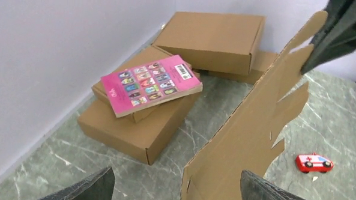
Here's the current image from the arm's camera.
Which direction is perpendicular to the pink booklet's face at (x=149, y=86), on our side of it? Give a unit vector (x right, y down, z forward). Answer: [0.00, -0.71, -0.71]
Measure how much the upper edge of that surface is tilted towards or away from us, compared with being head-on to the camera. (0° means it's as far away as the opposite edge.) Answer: 48° away from us
